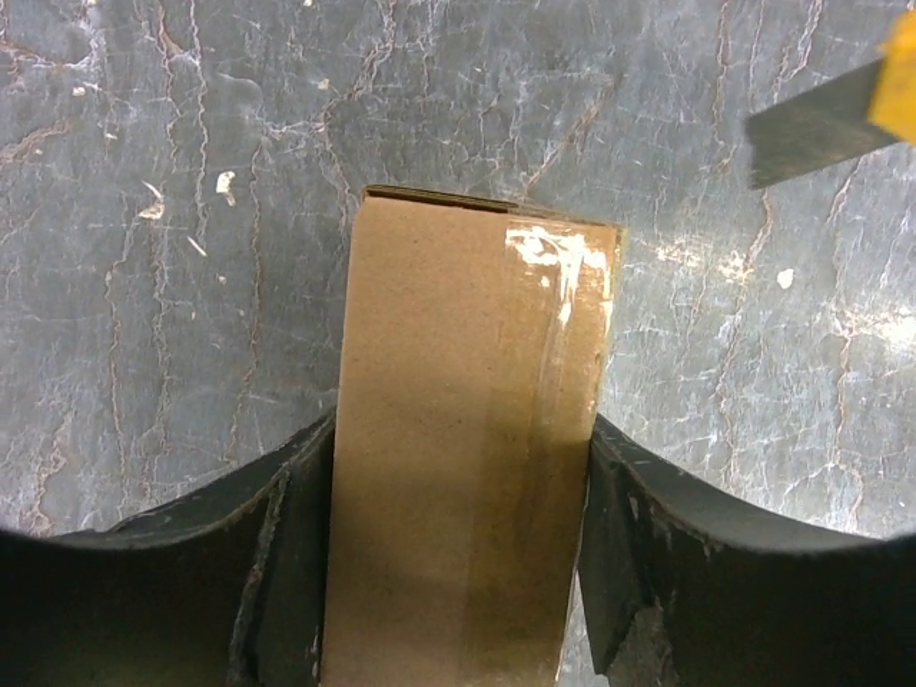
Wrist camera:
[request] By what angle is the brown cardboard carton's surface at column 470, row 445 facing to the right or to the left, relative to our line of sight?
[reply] To the right by 4 degrees.
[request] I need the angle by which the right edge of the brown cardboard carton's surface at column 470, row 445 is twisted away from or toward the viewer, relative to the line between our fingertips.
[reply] Away from the viewer by 4 degrees.
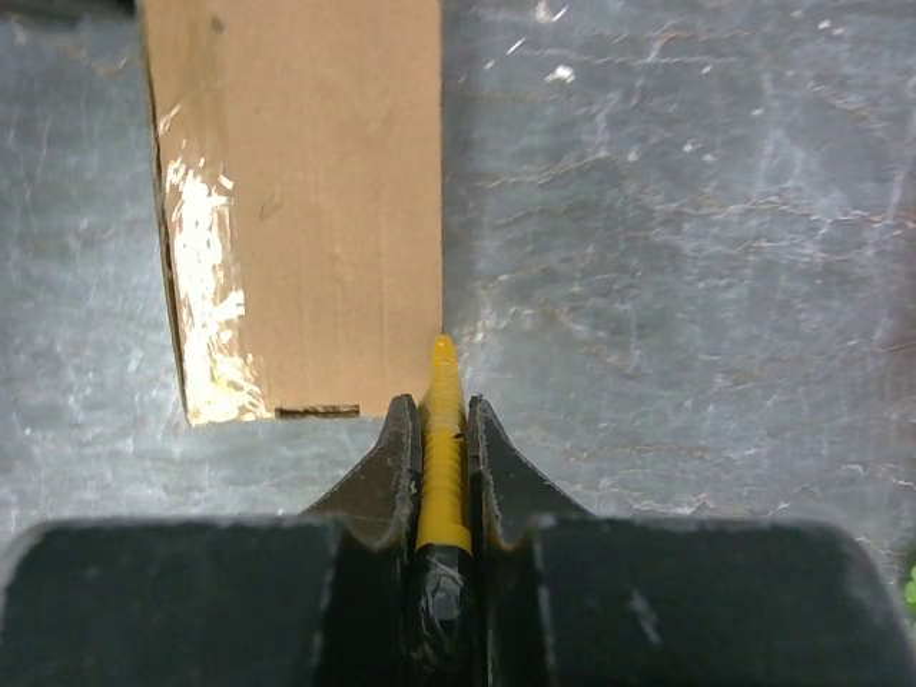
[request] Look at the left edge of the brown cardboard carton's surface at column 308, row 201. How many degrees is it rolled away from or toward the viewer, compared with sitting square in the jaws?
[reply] Toward the viewer by 6 degrees.
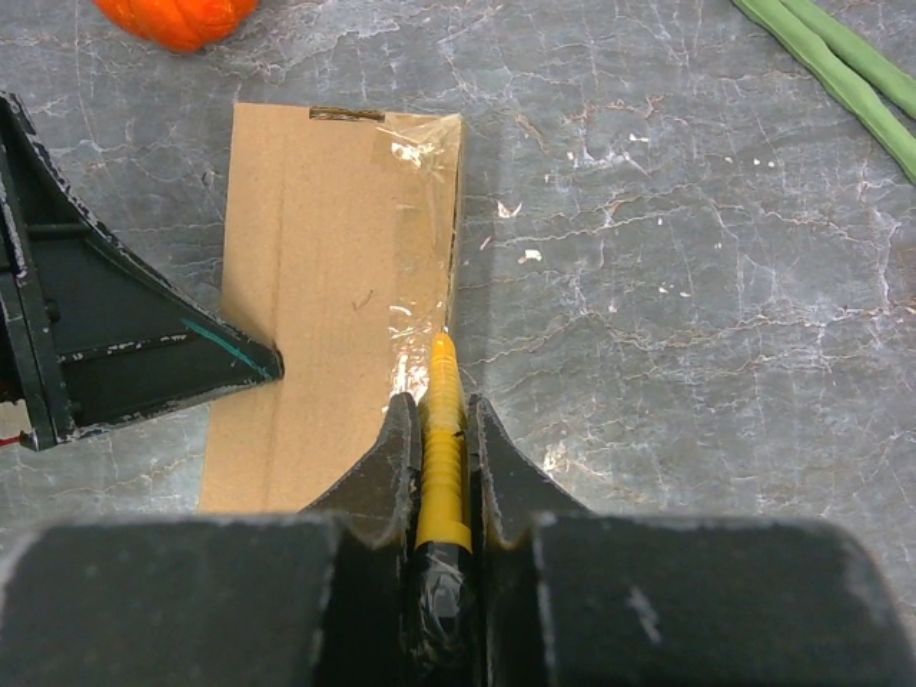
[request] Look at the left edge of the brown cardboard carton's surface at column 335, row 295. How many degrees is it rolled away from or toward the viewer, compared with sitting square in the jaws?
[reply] Toward the viewer by 1 degree.
